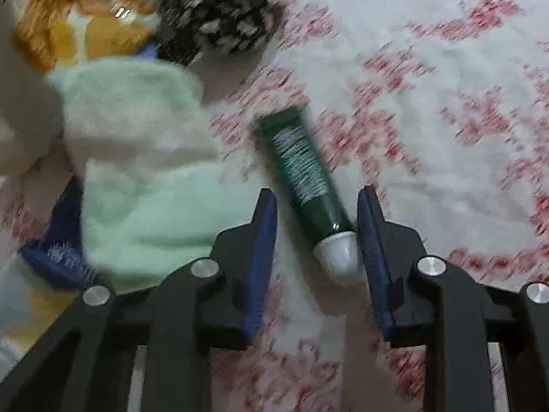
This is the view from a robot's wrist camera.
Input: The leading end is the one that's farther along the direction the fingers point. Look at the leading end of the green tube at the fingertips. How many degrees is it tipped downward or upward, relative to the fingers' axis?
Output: 33 degrees up
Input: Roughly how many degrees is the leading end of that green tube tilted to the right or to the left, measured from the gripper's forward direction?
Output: 24 degrees left
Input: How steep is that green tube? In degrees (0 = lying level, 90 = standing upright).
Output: 2 degrees
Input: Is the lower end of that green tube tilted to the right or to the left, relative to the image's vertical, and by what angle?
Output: 23 degrees right
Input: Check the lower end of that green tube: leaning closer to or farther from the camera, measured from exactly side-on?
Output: Closer
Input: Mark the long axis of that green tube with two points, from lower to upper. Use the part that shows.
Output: (351, 285) and (276, 110)
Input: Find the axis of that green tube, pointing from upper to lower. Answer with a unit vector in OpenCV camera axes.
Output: (0.29, 0.83, -0.48)
